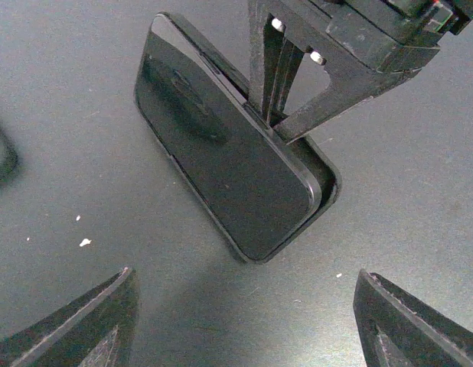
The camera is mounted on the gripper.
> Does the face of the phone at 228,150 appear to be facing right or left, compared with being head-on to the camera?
left
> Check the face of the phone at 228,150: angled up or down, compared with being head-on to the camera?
down
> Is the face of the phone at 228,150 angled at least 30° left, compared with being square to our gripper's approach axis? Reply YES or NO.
YES
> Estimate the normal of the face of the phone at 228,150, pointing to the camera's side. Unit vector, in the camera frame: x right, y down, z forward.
(-0.70, 0.30, -0.65)
